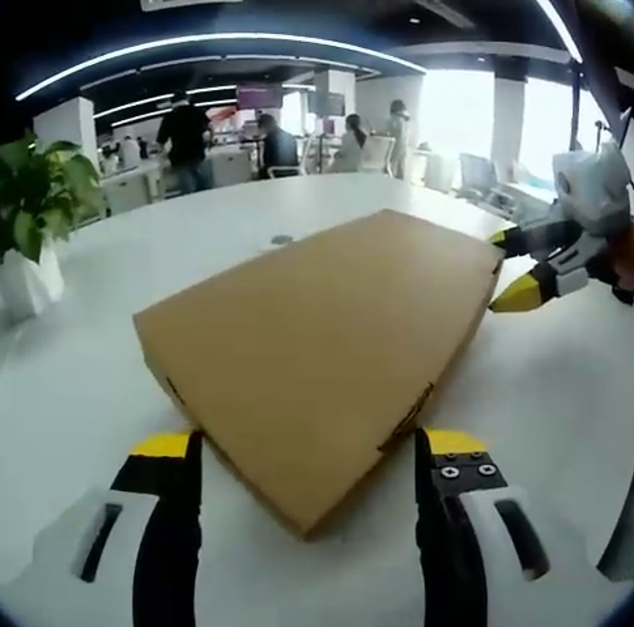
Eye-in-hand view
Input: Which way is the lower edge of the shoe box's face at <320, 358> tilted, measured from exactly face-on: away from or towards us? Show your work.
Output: Normal (right, down, forward): [0.03, -0.78, -0.63]
Result: towards
